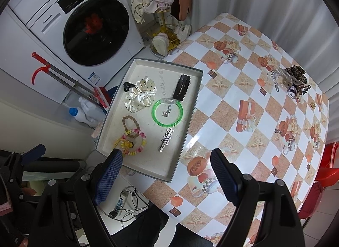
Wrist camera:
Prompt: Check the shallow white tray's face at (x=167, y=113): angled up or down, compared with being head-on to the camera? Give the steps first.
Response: Normal (right, down, forward): [-0.09, -0.20, -0.98]
Result: up

